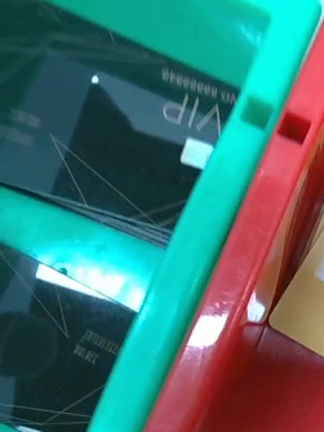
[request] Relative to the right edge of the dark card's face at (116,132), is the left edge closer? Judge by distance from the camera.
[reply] No
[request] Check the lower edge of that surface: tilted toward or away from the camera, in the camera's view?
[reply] Toward
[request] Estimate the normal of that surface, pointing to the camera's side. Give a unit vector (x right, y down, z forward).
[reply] x=-0.31, y=-0.17, z=-0.94
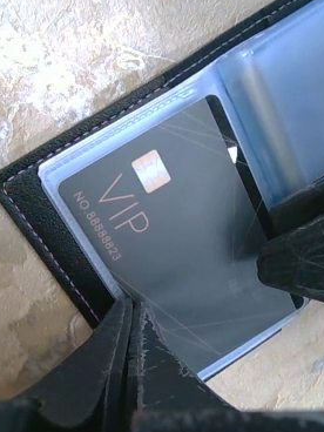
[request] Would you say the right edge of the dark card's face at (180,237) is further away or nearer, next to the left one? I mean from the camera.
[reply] Further away
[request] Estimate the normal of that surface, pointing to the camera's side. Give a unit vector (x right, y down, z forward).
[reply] x=0.35, y=0.19, z=-0.92
